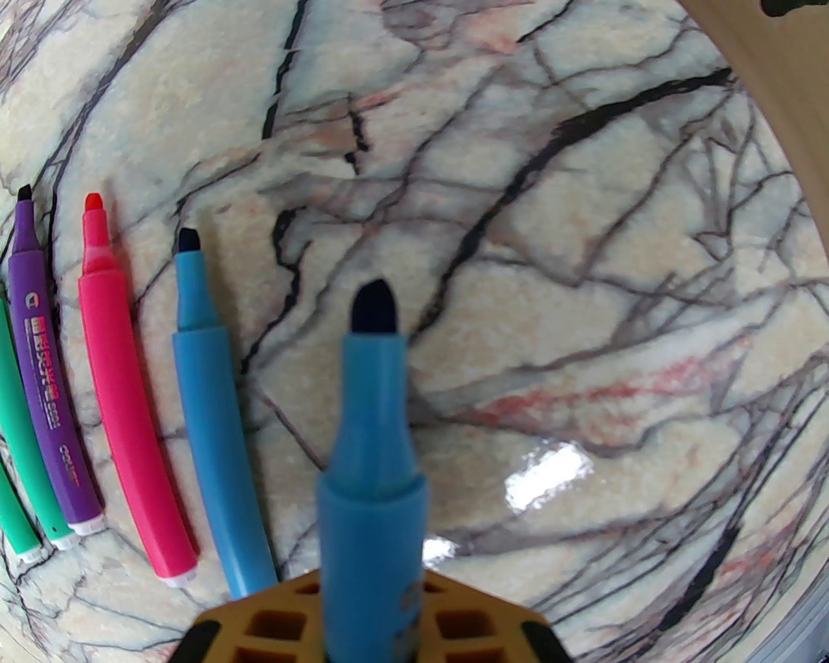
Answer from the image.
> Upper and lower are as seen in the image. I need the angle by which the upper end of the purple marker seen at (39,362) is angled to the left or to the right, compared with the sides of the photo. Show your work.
Ends: upper (23,186); lower (92,532)
Result: Left by 11 deg.
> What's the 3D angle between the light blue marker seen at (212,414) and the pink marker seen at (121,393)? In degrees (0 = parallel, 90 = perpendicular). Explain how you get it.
Ends: upper (189,228); lower (258,594)
Axis, lower to upper (right, down, forward): x=-0.12, y=-0.99, z=-0.07
Other ends: upper (96,192); lower (186,584)
Other axis, lower to upper: x=-0.17, y=-0.98, z=-0.08
Result: 3 deg.
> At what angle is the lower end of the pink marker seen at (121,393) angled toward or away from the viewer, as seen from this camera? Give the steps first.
Ends: lower (186,584); upper (96,192)
Axis, upper to lower (right, down, forward): x=0.17, y=0.98, z=0.08
Result: Away by 6 deg.
